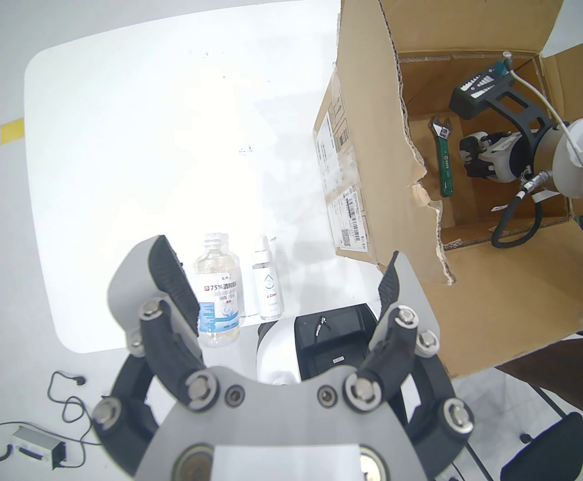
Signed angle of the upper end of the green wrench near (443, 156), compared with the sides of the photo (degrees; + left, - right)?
6

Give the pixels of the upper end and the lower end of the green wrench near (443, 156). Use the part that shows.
(438, 114) and (447, 196)

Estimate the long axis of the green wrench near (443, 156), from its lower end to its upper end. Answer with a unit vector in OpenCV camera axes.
(-0.22, -0.95, -0.21)

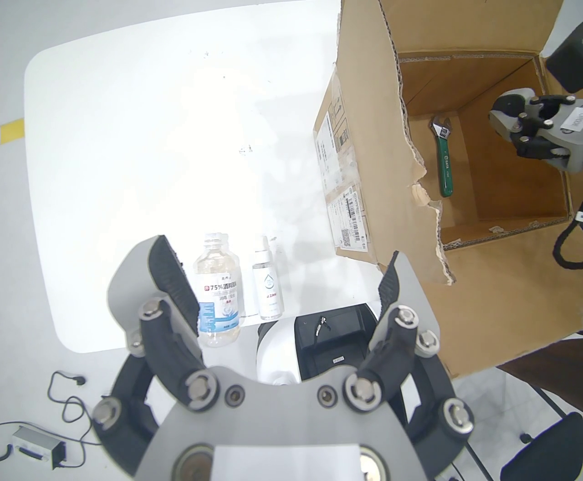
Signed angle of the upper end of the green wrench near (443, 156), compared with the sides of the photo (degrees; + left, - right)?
4

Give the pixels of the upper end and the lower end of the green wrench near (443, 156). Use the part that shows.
(440, 114) and (446, 197)

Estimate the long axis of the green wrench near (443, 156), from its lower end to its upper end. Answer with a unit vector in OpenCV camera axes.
(-0.06, -1.00, -0.02)

